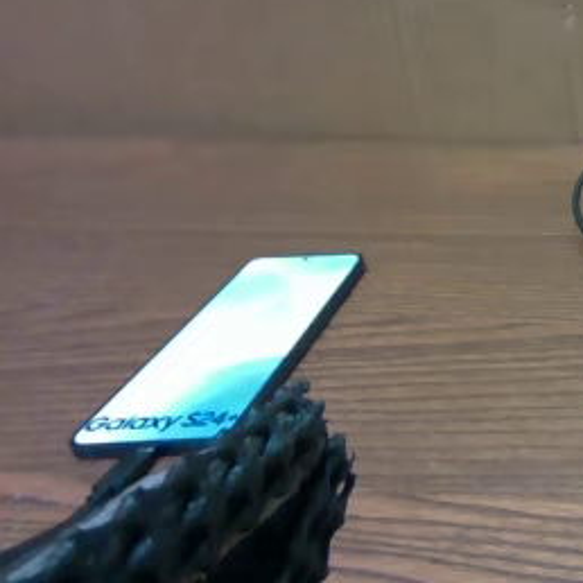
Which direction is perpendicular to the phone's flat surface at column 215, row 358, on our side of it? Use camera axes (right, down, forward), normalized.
(-0.29, -0.83, -0.48)
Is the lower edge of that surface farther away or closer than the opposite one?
closer
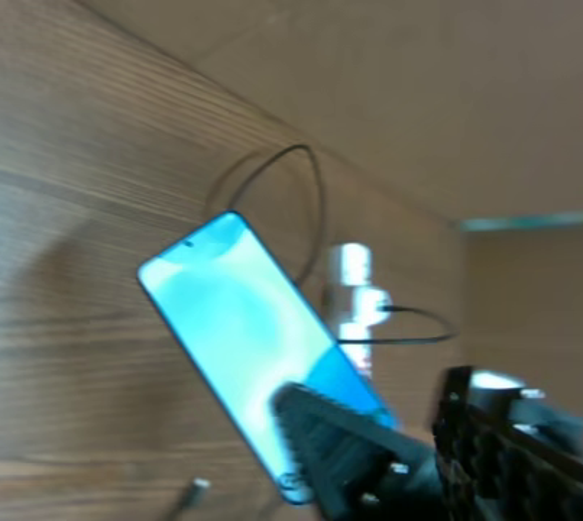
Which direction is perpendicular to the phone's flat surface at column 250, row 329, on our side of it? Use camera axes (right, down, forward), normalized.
(0.21, -0.25, -0.94)
